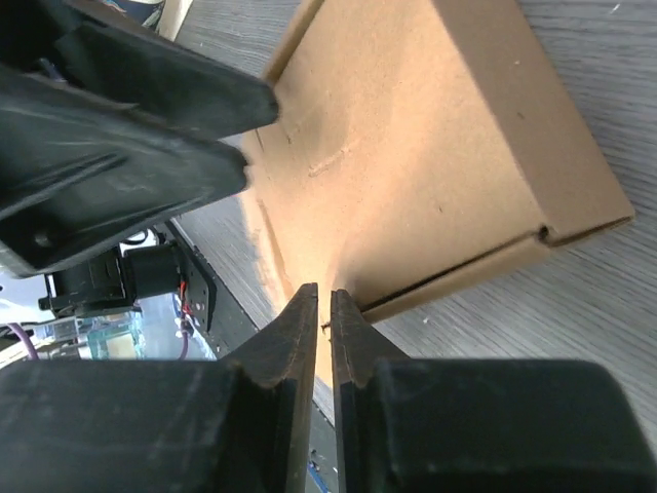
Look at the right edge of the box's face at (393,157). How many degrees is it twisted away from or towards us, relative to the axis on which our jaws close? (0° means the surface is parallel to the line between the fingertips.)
53 degrees towards.
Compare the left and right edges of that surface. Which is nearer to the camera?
Right.
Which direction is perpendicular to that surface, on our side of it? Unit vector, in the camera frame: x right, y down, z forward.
x=-0.81, y=0.14, z=-0.57
